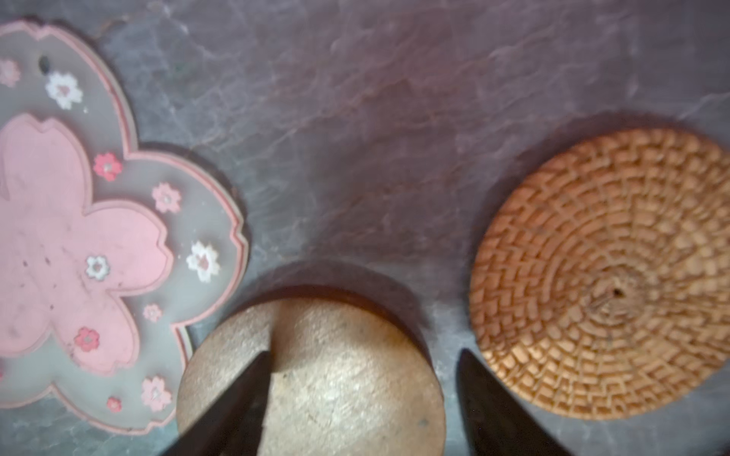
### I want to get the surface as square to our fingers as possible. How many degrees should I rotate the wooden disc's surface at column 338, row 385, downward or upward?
turn it downward by 16 deg

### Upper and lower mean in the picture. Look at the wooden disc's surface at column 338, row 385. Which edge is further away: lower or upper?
the lower edge

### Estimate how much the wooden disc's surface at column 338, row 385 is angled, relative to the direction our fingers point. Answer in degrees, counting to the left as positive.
2

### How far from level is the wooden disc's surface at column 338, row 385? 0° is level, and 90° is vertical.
1 deg

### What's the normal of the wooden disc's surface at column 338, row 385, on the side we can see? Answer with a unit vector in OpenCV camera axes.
[-0.01, 0.20, -0.98]

